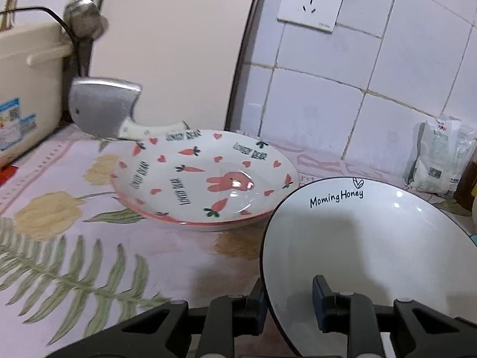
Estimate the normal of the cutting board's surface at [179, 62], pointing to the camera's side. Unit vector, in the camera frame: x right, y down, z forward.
x=-0.15, y=0.34, z=-0.93
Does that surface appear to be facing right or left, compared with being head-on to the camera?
left
